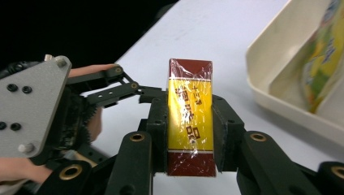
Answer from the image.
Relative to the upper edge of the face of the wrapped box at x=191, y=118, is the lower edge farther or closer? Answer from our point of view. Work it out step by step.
Normal (right, down, forward): [0.01, -0.26, -0.97]
Result: Closer
